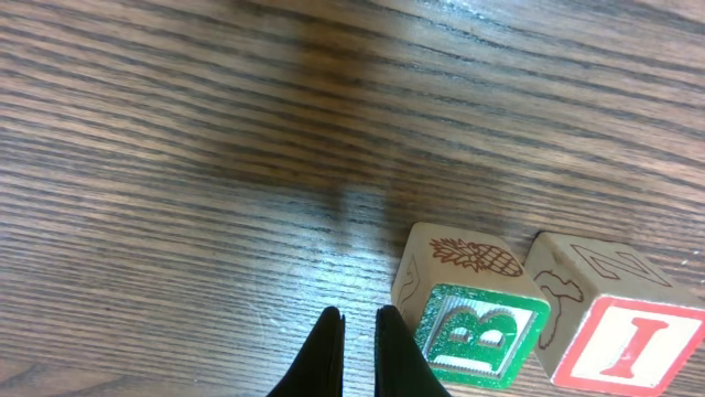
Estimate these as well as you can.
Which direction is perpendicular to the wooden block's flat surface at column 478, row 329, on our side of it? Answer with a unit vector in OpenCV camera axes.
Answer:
[0.00, 0.36, -0.93]
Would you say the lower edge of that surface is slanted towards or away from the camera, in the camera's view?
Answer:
away
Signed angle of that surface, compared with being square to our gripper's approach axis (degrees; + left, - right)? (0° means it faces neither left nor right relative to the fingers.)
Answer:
-1
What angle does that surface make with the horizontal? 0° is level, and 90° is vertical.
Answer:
3°
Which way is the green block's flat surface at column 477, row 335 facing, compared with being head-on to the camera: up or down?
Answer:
down
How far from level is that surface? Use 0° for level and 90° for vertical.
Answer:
3°
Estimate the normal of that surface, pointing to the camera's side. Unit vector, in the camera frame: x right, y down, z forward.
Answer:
[0.01, 0.36, -0.93]
